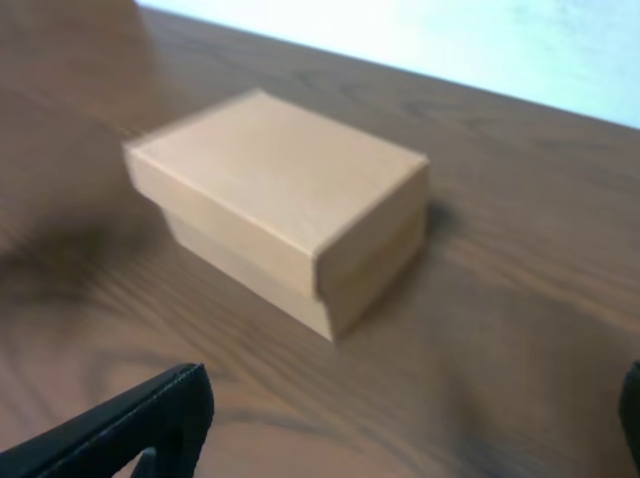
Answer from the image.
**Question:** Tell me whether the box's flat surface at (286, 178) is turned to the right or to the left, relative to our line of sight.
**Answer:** left

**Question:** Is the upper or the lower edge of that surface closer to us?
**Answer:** lower

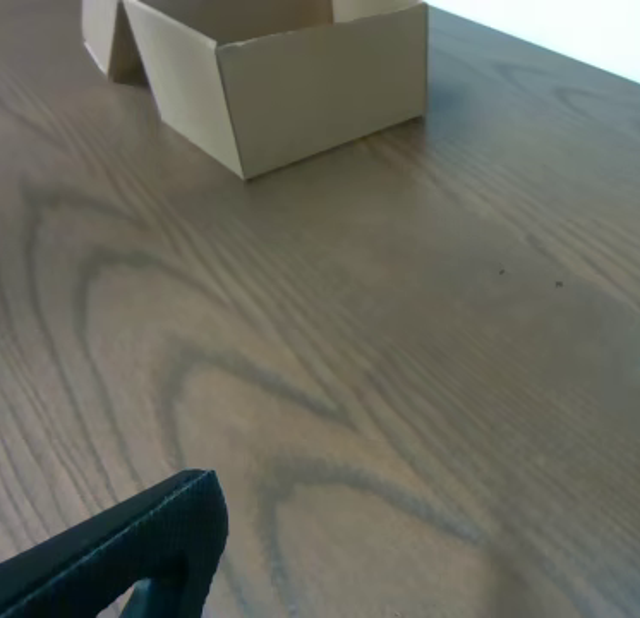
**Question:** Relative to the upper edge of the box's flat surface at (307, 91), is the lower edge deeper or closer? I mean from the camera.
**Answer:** deeper

